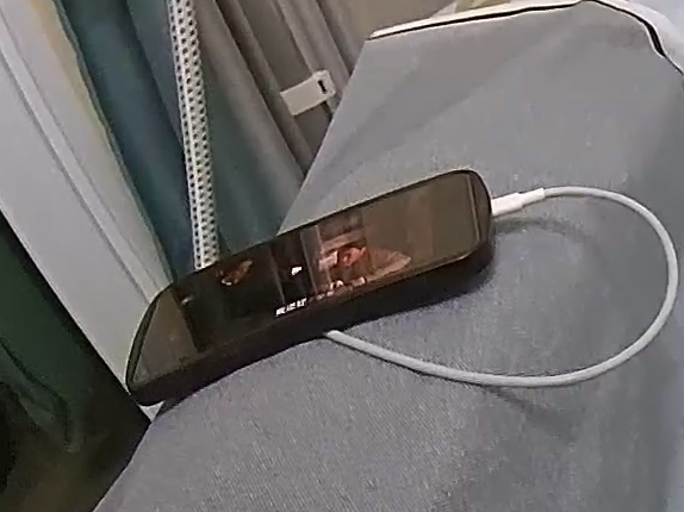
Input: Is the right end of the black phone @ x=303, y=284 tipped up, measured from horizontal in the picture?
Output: Yes
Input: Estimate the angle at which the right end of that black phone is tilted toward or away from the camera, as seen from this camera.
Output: 15 deg toward
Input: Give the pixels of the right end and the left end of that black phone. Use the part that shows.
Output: x=494, y=214 and x=120, y=368
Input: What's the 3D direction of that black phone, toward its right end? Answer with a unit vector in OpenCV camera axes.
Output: (0.93, -0.32, -0.19)
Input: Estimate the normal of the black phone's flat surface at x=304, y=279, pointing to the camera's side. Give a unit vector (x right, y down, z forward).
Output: (-0.37, -0.79, -0.48)
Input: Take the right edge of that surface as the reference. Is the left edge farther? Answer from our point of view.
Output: Yes
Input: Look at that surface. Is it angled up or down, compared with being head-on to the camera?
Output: Up
